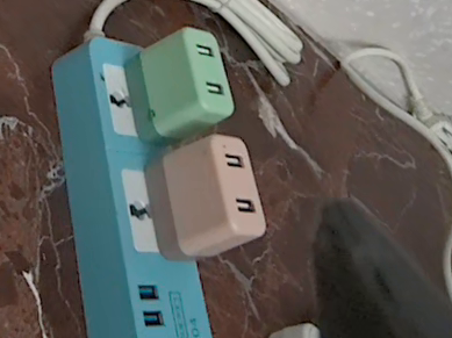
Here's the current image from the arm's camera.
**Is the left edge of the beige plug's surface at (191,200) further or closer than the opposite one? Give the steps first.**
Normal (right, down, forward): x=-0.62, y=-0.04, z=-0.79
Result: Further

